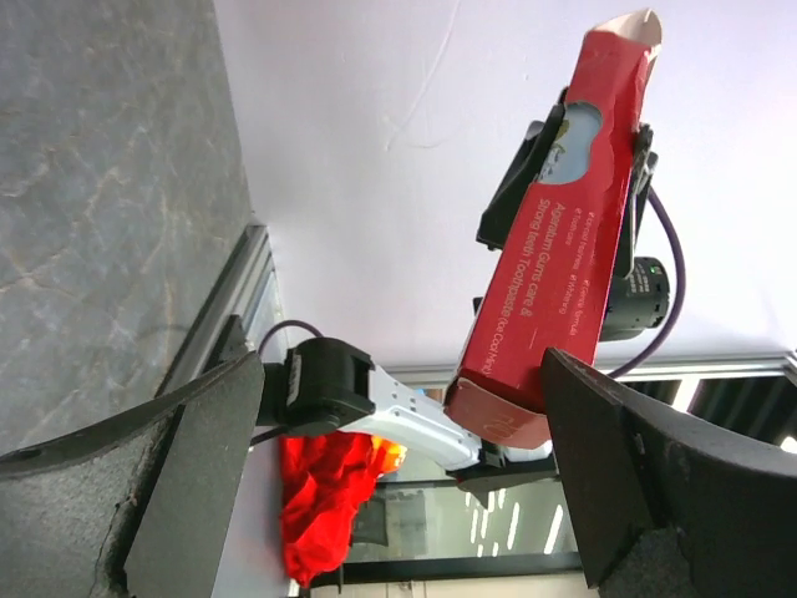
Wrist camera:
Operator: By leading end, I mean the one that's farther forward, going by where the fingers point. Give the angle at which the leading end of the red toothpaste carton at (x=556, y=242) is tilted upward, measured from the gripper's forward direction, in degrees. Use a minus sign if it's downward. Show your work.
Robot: Ends: upper (x=636, y=8); lower (x=488, y=440)
Axis, lower to upper (right, down, forward): [0.40, -0.82, 0.40]
Fingers: [0.01, -0.77, 0.64]
Result: 13
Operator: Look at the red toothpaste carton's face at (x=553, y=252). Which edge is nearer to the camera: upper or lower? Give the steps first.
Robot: Normal (right, down, forward): [-0.02, -0.45, -0.89]
Result: The lower edge.
